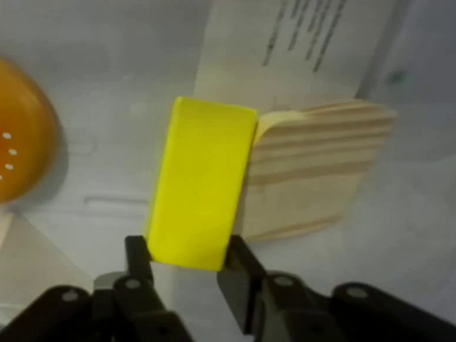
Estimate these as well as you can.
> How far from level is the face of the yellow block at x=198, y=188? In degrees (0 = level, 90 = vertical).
26 deg
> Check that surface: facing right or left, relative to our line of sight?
right
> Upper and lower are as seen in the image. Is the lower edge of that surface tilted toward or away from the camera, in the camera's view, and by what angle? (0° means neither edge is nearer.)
away from the camera by 9 deg
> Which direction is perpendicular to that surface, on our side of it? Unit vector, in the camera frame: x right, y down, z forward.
[0.25, 0.12, -0.96]
